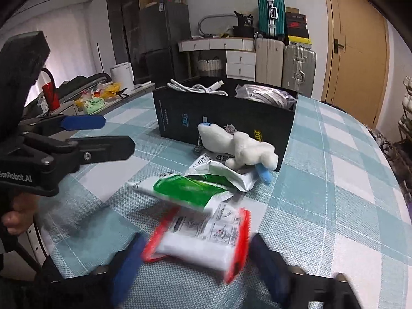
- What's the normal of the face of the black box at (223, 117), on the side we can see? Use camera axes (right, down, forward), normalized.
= (-0.49, 0.51, -0.71)
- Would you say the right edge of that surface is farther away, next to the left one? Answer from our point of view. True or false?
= false
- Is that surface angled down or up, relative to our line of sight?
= down
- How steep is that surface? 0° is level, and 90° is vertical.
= 90°
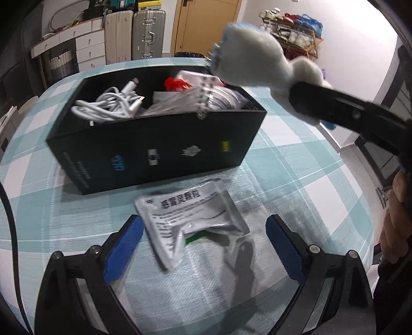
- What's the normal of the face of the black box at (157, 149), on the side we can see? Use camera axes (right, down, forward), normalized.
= (0.34, 0.77, -0.54)
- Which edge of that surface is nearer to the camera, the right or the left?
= the left edge
